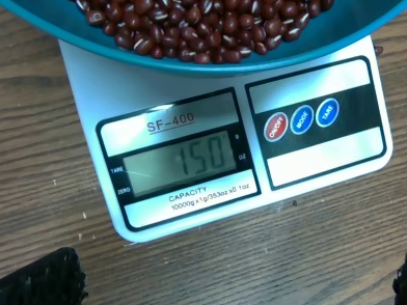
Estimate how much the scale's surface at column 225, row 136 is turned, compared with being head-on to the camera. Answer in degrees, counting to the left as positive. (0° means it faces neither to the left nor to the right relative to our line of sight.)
-6

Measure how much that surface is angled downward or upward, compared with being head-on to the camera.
down by 2 deg

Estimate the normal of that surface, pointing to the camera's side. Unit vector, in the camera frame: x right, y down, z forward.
x=0.04, y=0.09, z=-1.00

